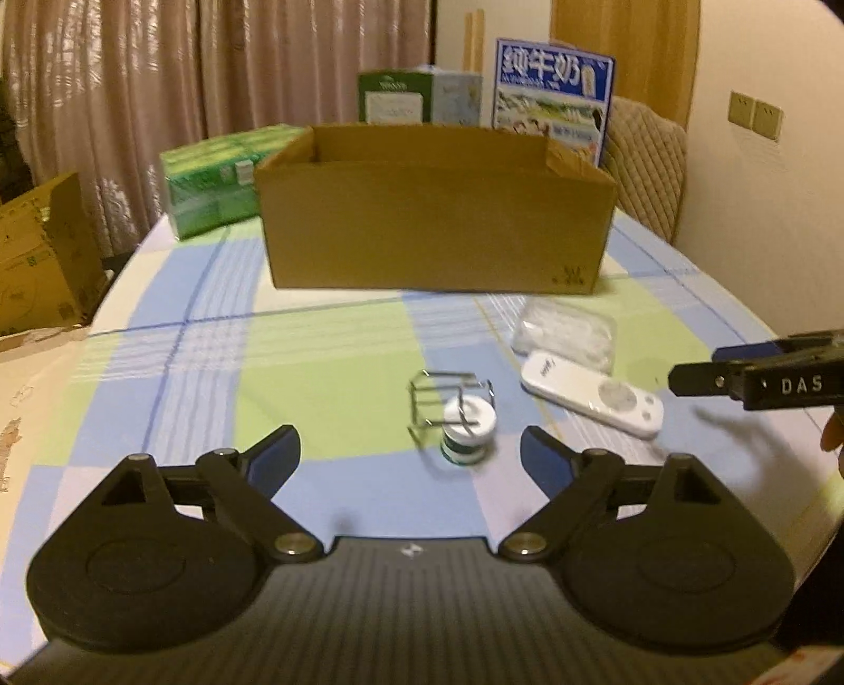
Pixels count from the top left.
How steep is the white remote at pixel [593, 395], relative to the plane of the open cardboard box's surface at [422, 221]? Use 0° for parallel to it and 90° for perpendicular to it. 34 deg
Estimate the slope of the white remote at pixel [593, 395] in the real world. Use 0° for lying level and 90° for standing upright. 1 deg
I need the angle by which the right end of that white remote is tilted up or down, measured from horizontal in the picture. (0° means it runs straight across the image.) Down by 23 deg
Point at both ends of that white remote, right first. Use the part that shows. [662, 424] and [522, 365]
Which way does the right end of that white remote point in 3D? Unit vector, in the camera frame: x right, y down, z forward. x=0.84, y=0.36, z=-0.40
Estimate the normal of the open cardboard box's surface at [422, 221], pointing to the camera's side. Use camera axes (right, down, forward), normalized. x=0.02, y=0.67, z=-0.74
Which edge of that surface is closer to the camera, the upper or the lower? Upper
